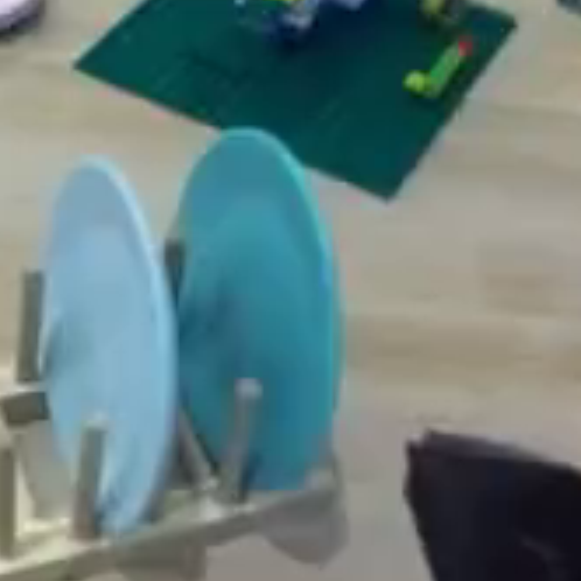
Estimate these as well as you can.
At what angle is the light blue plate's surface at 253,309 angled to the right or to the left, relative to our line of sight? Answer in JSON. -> {"direction": "left", "degrees": 64}
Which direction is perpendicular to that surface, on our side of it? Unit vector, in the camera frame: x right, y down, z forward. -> [-0.89, 0.05, -0.46]
